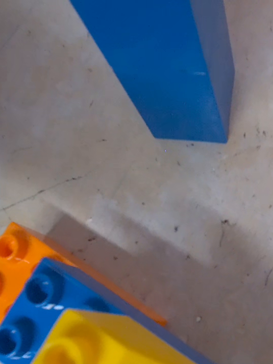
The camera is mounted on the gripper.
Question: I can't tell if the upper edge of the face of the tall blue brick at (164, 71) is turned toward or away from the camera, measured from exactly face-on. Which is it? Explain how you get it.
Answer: Normal (right, down, forward): x=-0.19, y=0.90, z=-0.38
Result: toward the camera

